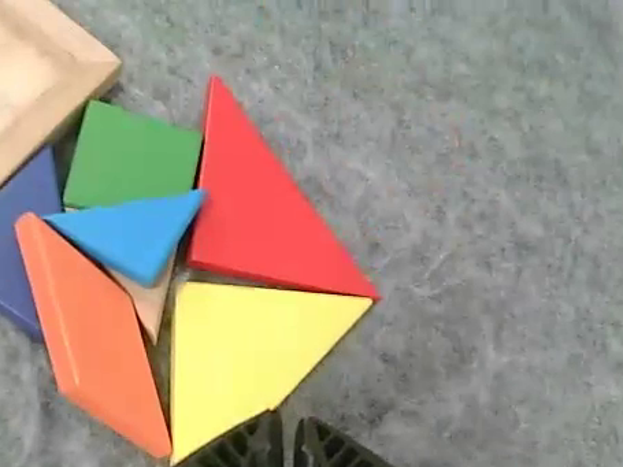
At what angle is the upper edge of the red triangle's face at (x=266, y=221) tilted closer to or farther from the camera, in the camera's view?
20 degrees farther from the camera

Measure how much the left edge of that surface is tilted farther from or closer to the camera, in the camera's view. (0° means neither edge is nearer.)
18 degrees closer to the camera

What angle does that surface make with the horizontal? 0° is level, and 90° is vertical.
2 degrees

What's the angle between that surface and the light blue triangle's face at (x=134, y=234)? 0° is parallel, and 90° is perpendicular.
1 degree

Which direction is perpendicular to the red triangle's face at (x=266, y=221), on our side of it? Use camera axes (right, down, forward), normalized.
x=0.35, y=-0.31, z=-0.88

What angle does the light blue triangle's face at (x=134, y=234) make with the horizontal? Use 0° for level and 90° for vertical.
1 degree

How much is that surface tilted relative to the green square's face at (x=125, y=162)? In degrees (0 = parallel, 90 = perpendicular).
2 degrees

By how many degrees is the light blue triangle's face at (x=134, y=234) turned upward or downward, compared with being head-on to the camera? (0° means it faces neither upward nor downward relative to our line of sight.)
19 degrees upward

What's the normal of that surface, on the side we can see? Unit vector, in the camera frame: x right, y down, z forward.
x=0.34, y=-0.33, z=-0.88

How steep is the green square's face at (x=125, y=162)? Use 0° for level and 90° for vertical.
1 degree

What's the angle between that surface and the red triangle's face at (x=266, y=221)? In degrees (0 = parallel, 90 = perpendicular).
2 degrees

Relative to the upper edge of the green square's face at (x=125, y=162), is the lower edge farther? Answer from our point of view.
no

